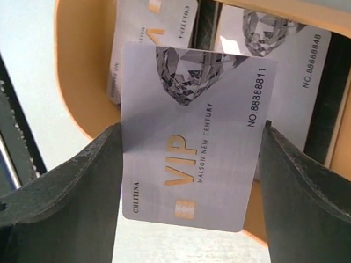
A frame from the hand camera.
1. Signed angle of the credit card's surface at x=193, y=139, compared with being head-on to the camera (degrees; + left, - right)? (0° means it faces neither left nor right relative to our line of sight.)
7
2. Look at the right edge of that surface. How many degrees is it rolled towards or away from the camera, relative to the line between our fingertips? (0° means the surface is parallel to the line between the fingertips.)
6° towards the camera
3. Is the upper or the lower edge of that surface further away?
the lower edge
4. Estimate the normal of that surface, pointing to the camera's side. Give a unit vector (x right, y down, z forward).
(-0.15, 0.55, -0.83)
